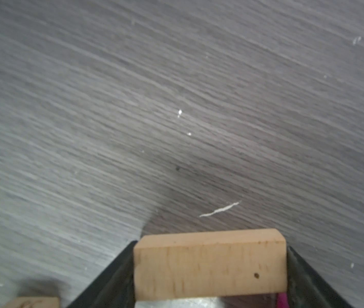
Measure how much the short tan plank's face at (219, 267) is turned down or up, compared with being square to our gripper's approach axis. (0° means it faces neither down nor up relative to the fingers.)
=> up by 30 degrees
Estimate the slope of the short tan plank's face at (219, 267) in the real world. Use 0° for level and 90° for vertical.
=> 3 degrees
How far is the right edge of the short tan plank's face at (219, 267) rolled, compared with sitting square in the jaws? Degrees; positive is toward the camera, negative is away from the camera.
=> -3
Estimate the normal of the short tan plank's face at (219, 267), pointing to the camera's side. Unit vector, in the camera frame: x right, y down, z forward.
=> x=-0.14, y=-0.06, z=-0.99
